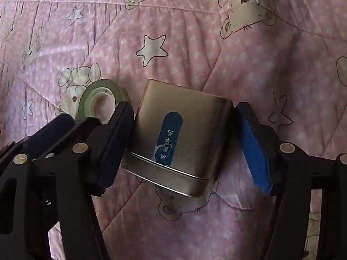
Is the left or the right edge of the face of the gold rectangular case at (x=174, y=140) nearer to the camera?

right

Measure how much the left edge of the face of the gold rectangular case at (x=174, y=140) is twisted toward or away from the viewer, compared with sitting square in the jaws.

away by 12 deg

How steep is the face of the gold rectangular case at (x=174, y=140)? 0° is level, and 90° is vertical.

8 deg

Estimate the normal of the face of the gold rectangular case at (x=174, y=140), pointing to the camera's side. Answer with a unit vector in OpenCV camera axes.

[-0.25, 0.00, -0.97]

